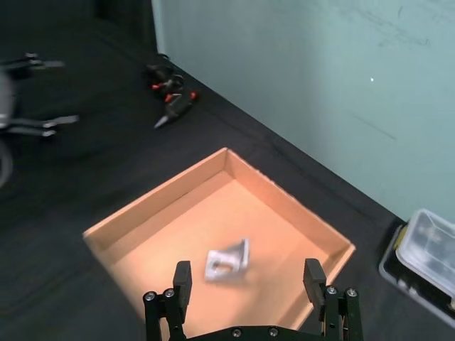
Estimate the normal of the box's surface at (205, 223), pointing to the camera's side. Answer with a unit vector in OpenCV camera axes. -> [0.14, -0.67, -0.73]
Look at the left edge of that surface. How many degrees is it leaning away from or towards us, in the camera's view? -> 5° towards us
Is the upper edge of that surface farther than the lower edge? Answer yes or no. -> Yes
